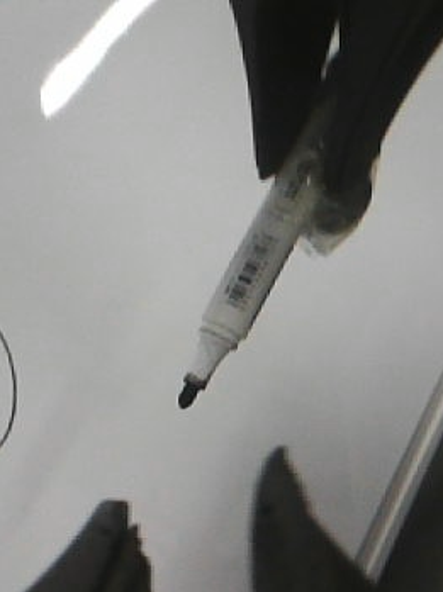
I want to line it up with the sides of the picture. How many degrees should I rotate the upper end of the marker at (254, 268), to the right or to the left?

turn it left by 27 degrees

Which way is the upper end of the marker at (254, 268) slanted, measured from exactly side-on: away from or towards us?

away

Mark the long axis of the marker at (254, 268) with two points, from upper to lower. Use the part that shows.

(330, 120) and (183, 408)

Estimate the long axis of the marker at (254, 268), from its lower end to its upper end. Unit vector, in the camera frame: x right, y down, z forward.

x=0.45, y=-0.87, z=0.21

